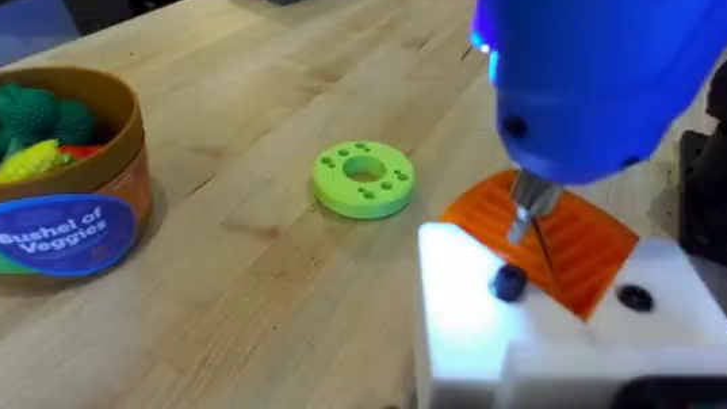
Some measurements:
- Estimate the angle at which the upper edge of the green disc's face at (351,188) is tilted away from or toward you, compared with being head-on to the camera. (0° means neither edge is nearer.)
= away from me by 49°
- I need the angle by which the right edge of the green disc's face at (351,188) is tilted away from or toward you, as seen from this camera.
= away from me by 3°
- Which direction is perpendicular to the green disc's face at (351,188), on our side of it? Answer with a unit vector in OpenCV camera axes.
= [0.05, -0.73, -0.68]
